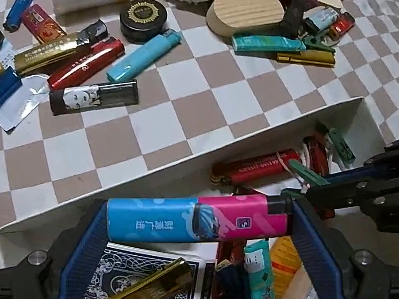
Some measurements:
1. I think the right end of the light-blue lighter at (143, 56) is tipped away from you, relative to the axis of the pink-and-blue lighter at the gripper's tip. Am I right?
Yes
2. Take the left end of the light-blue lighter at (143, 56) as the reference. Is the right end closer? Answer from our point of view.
No
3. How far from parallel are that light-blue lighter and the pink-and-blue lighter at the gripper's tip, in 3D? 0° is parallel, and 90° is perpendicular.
47 deg
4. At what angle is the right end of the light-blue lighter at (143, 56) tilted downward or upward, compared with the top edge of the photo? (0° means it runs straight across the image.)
Up by 36 deg
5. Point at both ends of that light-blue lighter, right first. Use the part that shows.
(178, 32) and (110, 82)
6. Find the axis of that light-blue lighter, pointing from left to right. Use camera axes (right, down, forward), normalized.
[0.66, -0.68, 0.33]
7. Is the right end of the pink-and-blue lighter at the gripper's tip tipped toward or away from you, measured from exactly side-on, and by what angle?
0 deg
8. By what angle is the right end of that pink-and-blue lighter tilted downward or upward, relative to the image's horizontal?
Up by 2 deg
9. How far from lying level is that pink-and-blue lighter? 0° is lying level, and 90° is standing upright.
10 deg
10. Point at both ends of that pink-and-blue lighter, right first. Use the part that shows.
(292, 214) and (106, 221)
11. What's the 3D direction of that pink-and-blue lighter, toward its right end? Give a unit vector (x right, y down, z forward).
[1.00, -0.04, 0.01]
